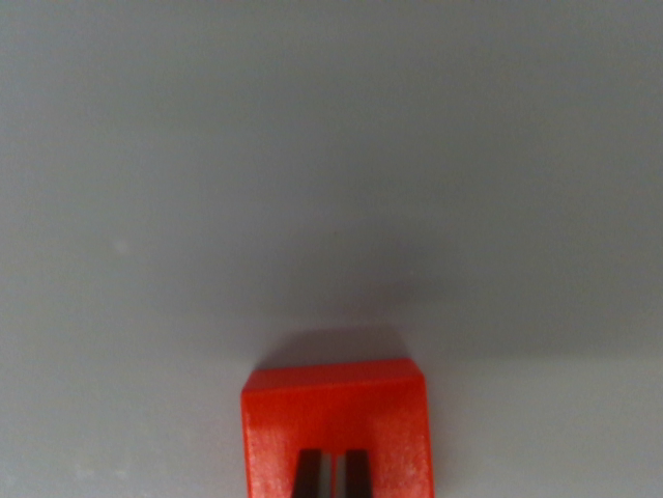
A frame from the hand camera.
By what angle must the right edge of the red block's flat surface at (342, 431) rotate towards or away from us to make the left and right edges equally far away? turn it towards us by 2°
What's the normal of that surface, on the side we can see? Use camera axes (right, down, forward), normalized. [0.02, 0.01, -1.00]
